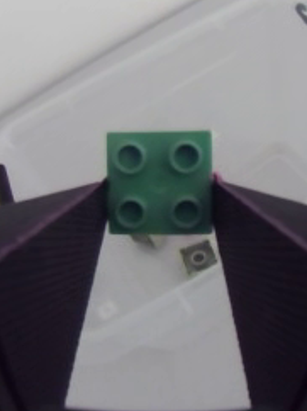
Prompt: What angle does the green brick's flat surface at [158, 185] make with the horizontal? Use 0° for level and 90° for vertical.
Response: 42 degrees.

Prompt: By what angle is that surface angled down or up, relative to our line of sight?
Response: Down by 7 degrees.

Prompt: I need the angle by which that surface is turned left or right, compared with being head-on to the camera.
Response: Left by 3 degrees.

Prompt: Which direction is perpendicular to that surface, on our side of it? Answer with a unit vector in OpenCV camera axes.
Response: (-0.06, 0.17, -0.98)

